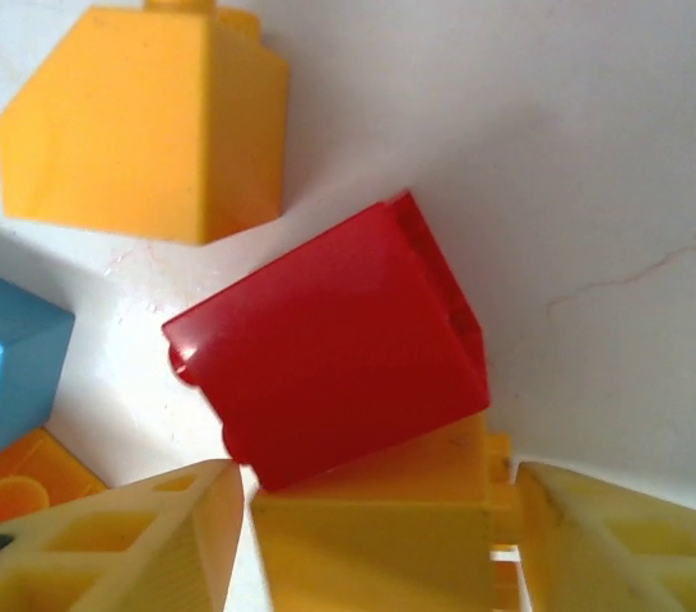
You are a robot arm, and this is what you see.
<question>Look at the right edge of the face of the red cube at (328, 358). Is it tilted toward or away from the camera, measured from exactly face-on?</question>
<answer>Toward.</answer>
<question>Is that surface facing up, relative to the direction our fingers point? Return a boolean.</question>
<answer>True</answer>
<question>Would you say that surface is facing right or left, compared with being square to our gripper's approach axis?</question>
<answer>Left.</answer>
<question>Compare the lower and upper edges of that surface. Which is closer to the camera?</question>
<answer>Upper.</answer>
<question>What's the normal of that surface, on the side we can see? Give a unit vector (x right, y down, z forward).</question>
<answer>x=-0.21, y=0.28, z=-0.94</answer>
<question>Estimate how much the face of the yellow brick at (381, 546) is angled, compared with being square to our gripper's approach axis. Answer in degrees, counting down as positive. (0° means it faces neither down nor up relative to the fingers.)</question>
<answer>-8</answer>
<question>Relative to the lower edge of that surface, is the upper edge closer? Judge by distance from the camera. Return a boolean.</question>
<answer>True</answer>
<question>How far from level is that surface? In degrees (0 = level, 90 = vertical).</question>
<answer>3 degrees.</answer>
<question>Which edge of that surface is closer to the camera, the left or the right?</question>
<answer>Right.</answer>
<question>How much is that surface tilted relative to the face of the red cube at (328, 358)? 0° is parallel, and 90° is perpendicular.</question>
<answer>4 degrees.</answer>
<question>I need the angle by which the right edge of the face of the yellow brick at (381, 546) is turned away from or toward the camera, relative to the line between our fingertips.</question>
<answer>6 degrees toward.</answer>
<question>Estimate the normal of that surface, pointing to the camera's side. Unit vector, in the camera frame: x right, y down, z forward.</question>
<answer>x=-0.17, y=0.32, z=-0.93</answer>
